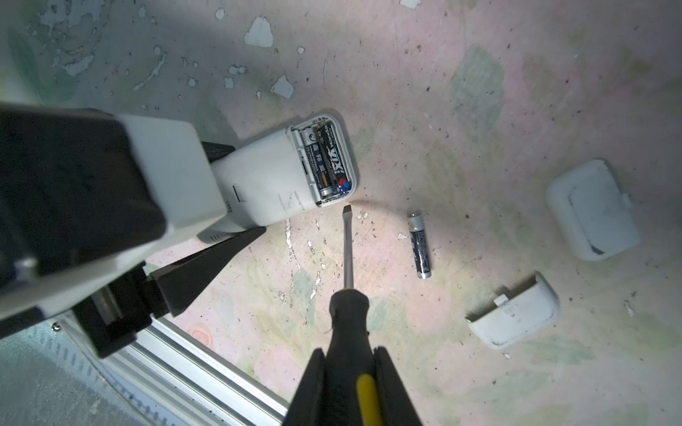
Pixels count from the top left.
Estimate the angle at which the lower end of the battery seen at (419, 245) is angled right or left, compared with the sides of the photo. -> right by 9°
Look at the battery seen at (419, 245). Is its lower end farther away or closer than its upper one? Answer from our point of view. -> farther away
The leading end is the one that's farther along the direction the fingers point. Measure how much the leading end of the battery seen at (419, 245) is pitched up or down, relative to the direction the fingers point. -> up by 73°
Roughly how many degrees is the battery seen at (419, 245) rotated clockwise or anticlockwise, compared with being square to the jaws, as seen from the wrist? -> anticlockwise by 13°
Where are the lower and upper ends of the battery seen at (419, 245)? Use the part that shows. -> (424, 278) and (413, 213)
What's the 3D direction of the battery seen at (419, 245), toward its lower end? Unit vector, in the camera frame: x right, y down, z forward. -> x=0.22, y=0.97, z=0.12
